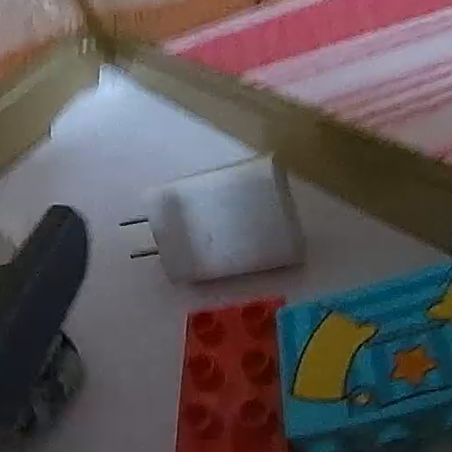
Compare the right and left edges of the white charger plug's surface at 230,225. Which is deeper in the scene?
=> Left
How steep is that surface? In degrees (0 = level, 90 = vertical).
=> 60°
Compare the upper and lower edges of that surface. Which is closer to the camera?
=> Upper
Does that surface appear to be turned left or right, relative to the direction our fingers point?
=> Left
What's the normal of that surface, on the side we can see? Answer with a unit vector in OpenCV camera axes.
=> [-0.24, 0.36, -0.90]
